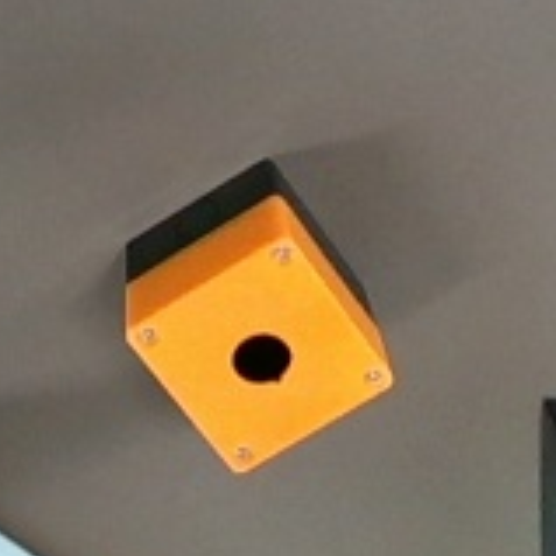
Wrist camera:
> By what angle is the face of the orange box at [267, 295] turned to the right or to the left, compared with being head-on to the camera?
6 deg right
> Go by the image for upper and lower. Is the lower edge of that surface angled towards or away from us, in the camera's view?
away
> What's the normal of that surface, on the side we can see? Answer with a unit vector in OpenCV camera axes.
[0.10, 0.52, -0.85]
